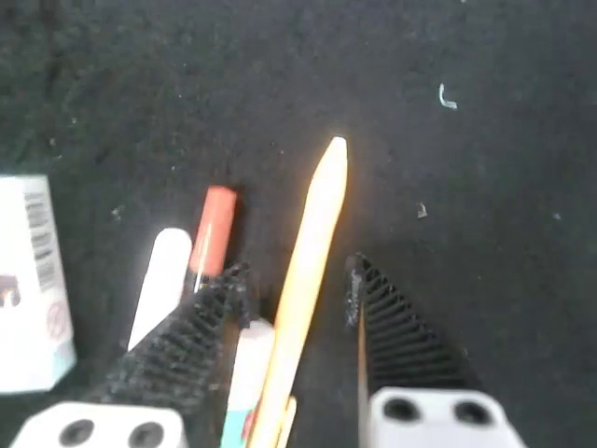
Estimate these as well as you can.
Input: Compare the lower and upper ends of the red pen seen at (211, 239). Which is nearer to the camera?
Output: Upper.
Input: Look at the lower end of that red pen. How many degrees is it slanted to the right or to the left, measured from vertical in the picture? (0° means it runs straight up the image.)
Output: Left by 14 degrees.
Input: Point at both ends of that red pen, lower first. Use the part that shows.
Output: (197, 292) and (225, 187)
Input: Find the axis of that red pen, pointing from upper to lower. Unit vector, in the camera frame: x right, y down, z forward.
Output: [-0.26, 0.96, 0.09]
